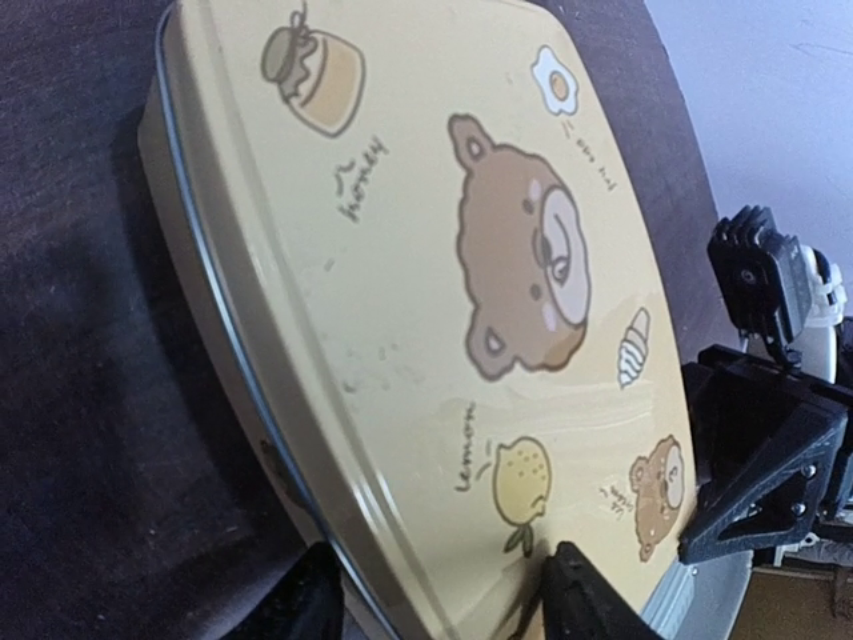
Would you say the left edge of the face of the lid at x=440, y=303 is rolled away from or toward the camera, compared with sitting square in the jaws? toward
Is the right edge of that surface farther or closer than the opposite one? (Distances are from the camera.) farther
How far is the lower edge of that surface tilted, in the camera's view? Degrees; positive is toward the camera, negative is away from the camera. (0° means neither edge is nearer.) 9
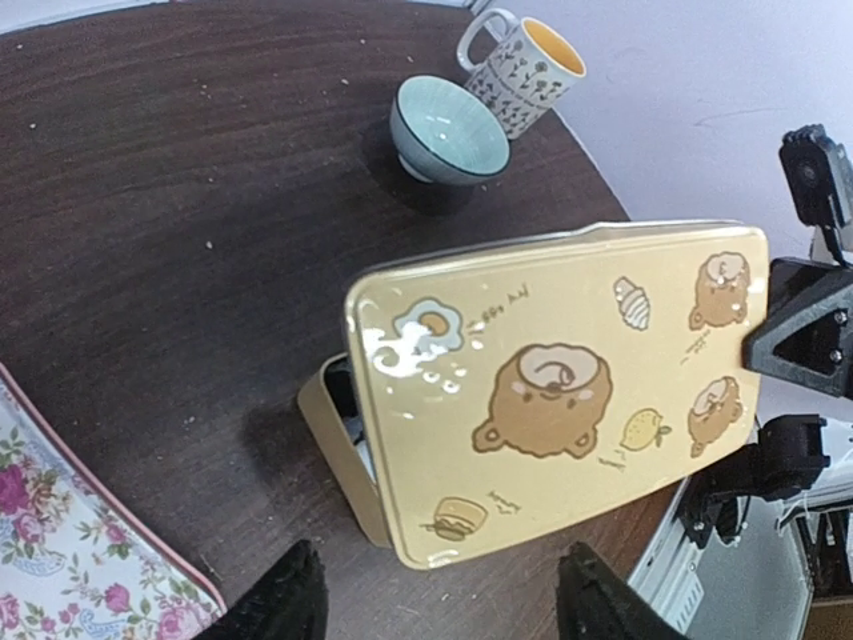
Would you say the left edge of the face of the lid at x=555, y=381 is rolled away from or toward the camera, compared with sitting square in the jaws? toward
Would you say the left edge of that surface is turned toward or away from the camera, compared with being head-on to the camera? toward
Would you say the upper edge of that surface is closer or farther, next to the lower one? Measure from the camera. closer
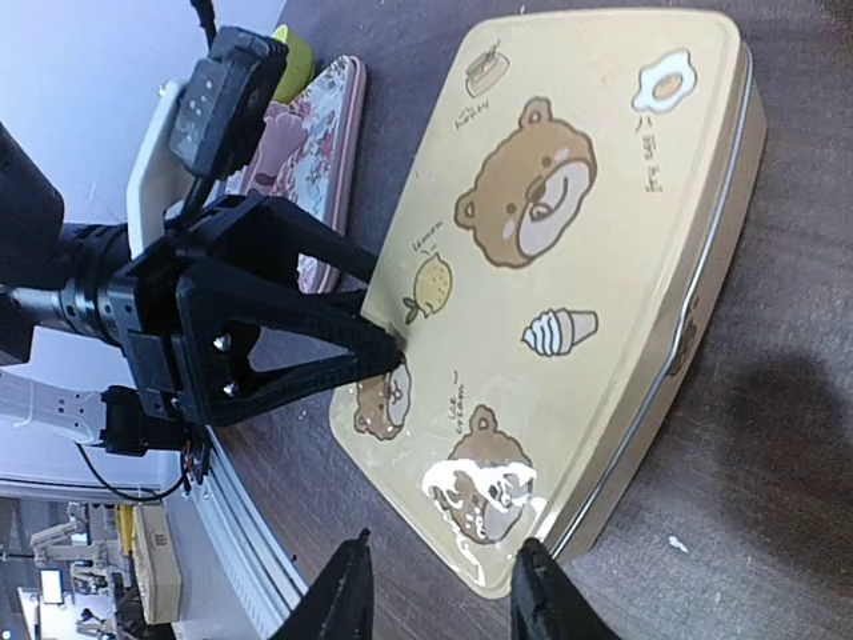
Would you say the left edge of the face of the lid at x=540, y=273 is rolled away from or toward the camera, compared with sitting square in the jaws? away
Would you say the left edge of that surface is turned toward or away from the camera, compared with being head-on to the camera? away
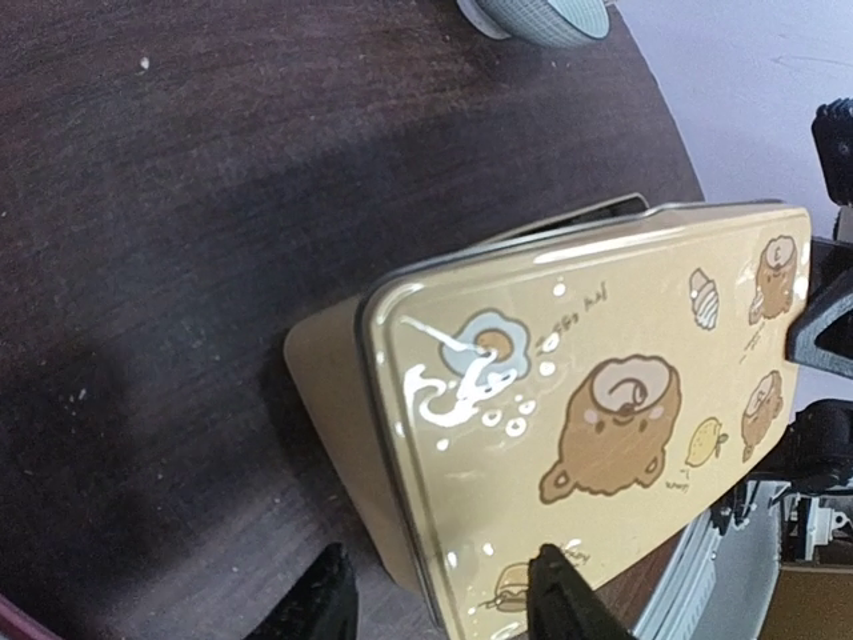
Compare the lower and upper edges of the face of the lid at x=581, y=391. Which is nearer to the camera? the upper edge
